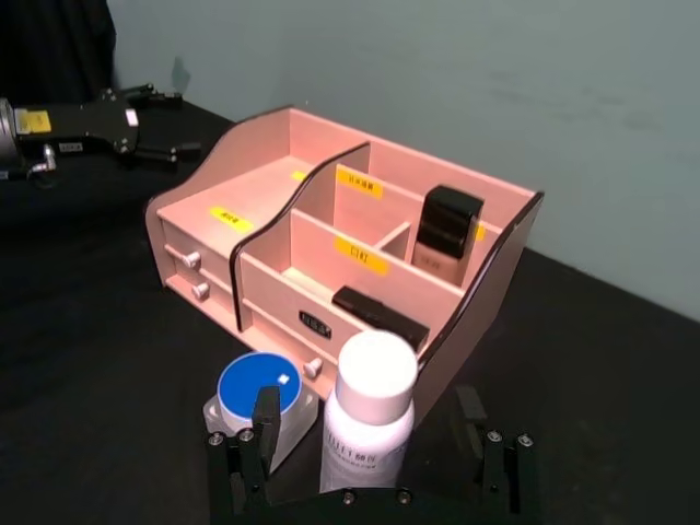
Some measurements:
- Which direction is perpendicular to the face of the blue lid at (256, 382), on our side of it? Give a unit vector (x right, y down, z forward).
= (0.03, -0.79, -0.61)
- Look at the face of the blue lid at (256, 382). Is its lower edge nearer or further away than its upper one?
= Nearer
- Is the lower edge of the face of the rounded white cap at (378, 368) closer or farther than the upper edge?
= Closer
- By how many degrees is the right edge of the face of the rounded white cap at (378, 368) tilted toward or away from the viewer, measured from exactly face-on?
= Away by 6°
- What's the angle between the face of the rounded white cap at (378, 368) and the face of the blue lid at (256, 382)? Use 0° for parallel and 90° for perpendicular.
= 8°
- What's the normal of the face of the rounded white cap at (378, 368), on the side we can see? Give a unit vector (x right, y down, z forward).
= (0.03, -0.70, -0.71)
